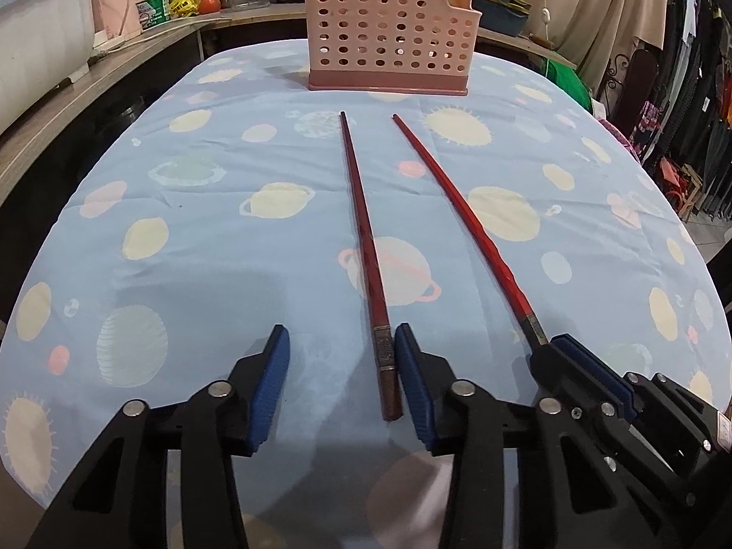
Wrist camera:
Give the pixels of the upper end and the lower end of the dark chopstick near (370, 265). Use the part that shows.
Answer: (341, 111) and (394, 420)
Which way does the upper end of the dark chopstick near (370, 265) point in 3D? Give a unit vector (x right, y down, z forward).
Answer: [-0.13, -0.83, 0.55]
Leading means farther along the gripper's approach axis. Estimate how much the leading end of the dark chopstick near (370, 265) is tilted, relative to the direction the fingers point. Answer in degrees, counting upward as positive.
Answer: 37
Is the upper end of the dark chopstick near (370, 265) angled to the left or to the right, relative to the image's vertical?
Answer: Left
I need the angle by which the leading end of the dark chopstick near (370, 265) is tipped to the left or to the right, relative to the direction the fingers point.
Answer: 5 degrees left
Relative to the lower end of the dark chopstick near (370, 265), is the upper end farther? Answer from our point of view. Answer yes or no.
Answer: Yes
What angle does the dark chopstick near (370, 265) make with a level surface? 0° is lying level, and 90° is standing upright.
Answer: 1 degree
